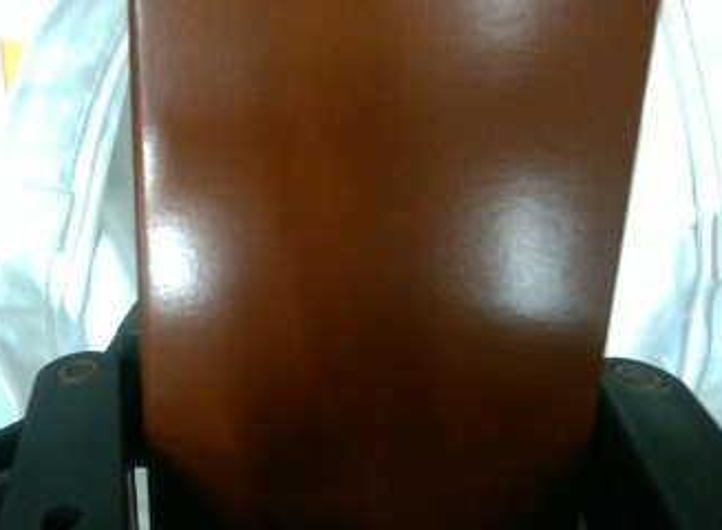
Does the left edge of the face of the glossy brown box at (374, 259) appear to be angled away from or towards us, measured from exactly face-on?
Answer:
Towards.
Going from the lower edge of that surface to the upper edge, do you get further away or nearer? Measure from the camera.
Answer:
Nearer.
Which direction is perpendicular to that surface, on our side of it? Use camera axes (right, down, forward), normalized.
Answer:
[0.11, 0.20, -0.97]
